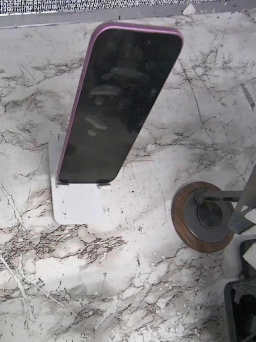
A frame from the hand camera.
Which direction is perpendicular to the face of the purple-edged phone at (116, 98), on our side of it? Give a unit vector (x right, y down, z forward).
[0.31, 0.72, -0.62]
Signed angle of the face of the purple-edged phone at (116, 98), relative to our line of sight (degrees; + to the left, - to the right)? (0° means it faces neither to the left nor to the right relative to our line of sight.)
-22
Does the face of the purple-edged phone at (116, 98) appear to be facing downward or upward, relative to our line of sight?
downward
